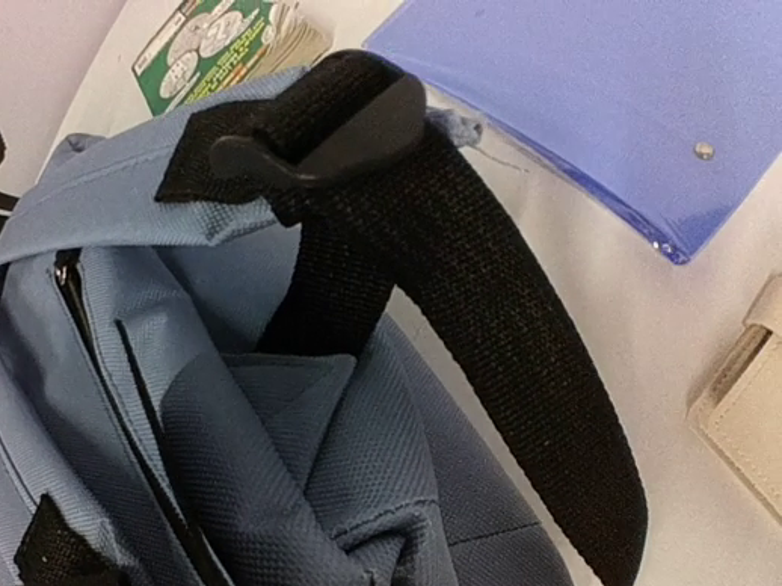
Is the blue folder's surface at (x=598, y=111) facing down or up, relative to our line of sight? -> Up
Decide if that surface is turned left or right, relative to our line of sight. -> Left
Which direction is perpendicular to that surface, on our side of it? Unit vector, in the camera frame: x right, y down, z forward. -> x=-0.50, y=-0.37, z=-0.79
